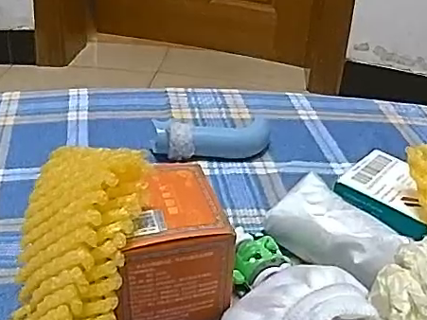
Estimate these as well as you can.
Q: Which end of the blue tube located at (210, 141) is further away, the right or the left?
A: Right.
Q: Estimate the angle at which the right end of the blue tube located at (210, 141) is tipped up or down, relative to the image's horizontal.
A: 0°.
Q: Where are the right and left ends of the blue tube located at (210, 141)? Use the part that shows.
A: (270, 141) and (150, 142)
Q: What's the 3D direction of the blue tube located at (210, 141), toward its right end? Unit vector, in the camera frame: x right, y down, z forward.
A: x=0.96, y=-0.02, z=0.27
